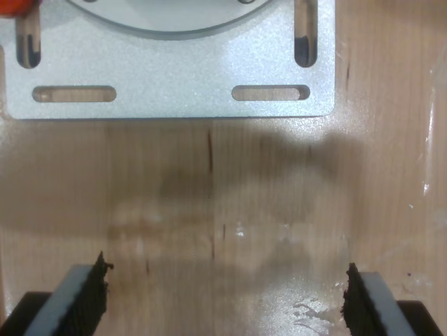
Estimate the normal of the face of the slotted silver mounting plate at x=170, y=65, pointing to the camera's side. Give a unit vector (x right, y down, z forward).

[0.02, 0.11, -0.99]

